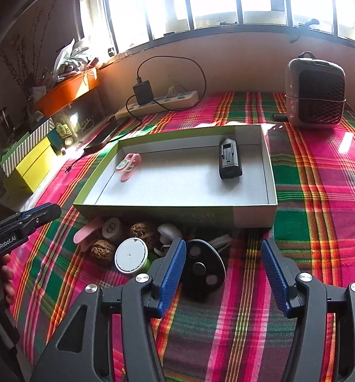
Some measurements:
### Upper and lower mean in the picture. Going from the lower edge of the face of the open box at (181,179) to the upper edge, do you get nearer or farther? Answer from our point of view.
Farther

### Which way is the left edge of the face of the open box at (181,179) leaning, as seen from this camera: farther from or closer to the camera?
Farther

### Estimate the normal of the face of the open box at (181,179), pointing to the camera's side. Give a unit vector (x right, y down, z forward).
(-0.28, -0.67, -0.69)

